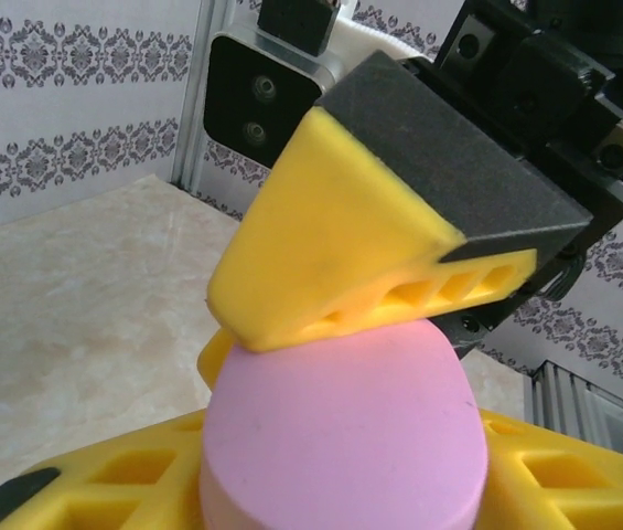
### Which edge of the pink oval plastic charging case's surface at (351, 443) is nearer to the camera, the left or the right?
left

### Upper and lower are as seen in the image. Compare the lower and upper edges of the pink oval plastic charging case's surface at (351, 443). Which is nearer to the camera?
lower

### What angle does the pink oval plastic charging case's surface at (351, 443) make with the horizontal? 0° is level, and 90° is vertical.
13 degrees

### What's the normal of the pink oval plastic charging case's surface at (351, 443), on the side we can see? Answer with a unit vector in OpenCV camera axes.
[0.09, -0.85, -0.52]

